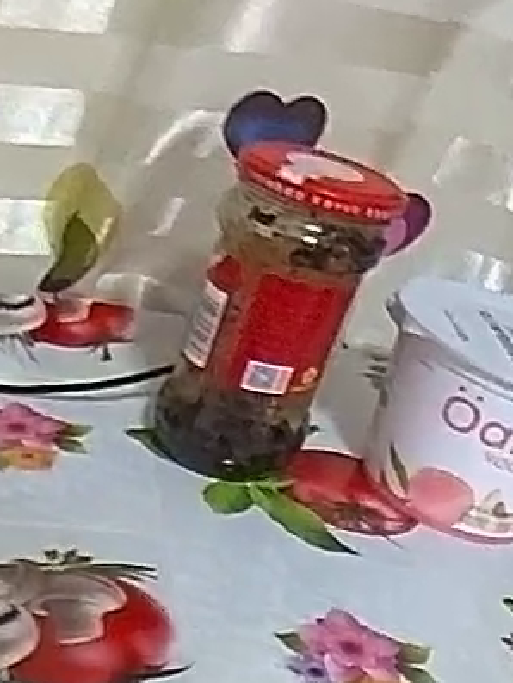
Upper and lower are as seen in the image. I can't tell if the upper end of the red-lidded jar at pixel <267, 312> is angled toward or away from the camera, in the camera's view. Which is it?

Toward

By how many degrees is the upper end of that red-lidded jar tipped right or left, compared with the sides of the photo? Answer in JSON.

{"direction": "right", "degrees": 21}

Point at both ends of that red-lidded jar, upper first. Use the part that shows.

<332, 153> and <209, 475>

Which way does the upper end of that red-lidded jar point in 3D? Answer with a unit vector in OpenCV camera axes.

x=0.29, y=-0.87, z=-0.39

